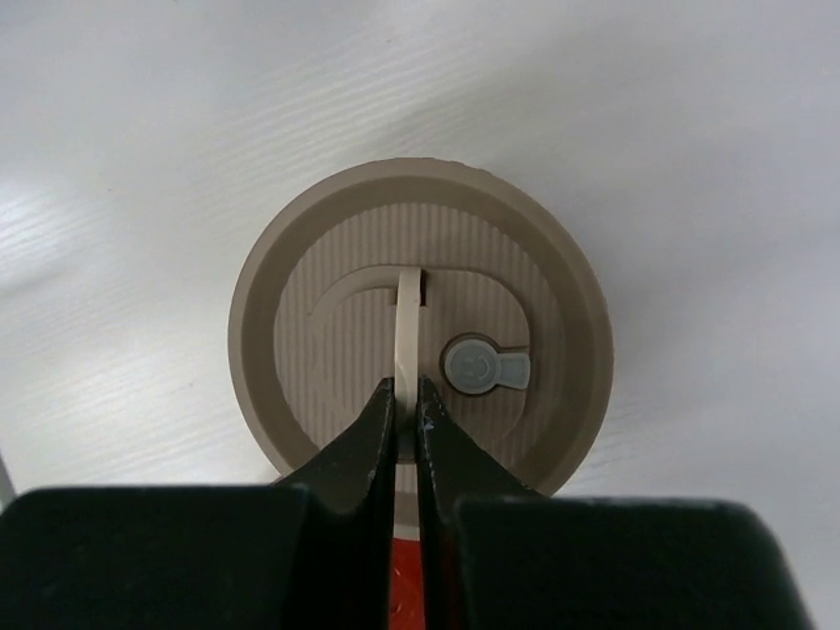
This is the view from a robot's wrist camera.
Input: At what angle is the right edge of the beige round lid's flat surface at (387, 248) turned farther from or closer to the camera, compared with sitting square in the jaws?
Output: 10 degrees closer to the camera.
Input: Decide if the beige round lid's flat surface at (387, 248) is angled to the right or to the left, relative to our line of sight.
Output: To the left.
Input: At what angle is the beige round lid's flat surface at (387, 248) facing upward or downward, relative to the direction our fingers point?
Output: 43 degrees upward.
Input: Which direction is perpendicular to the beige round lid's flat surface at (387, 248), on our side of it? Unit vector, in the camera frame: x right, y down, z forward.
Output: x=-0.15, y=0.10, z=-0.98
